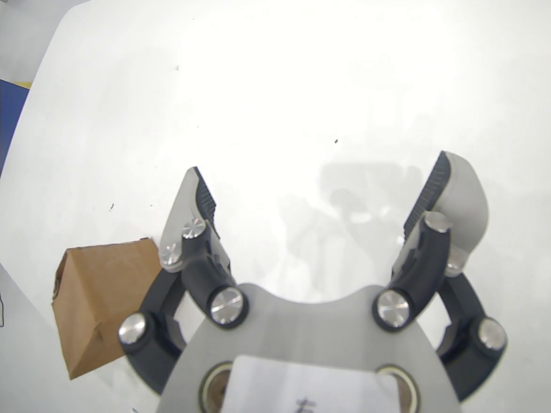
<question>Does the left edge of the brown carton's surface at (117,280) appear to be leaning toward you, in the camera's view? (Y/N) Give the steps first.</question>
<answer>Normal (right, down, forward): (0.57, -0.75, -0.33)
Result: Y</answer>
